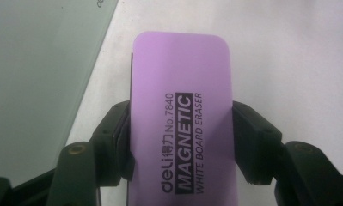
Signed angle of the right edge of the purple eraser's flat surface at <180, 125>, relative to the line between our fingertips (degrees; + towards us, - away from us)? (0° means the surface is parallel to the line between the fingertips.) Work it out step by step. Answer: Normal (right, down, forward): [0.17, -0.18, -0.97]
Line between the fingertips: [1.00, 0.00, 0.06]
Result: -7
